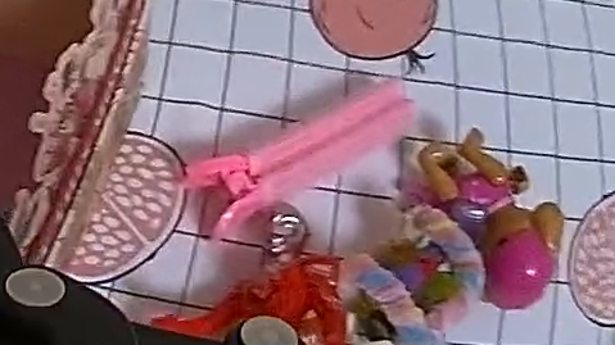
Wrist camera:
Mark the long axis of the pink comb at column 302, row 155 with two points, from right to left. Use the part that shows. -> column 409, row 97 and column 191, row 206
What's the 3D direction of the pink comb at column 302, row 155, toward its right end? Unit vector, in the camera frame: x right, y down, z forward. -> [0.85, -0.37, 0.38]
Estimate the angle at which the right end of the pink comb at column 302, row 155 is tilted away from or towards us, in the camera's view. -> away from us by 23 degrees
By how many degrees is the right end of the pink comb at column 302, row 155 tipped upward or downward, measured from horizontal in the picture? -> upward by 27 degrees
